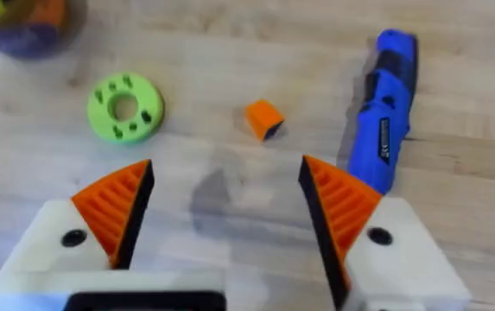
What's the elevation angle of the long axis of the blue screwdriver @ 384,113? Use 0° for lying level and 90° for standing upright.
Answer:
3°
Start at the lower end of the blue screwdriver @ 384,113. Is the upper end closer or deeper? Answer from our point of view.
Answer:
deeper
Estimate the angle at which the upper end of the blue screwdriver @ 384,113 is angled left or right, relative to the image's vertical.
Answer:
right by 15°
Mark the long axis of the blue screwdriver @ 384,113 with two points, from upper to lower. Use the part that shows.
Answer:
406,30 and 364,189
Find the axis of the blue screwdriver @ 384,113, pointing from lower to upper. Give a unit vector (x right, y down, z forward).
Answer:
[0.31, -0.94, 0.16]
